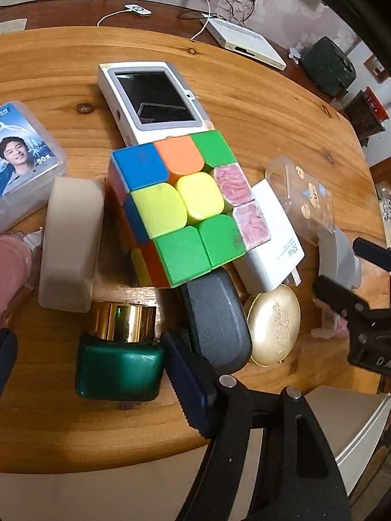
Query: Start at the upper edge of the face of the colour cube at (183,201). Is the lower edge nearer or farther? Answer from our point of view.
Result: nearer
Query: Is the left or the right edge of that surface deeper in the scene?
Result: right
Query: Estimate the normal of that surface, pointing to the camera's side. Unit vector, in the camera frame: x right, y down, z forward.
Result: (0.44, -0.12, -0.89)
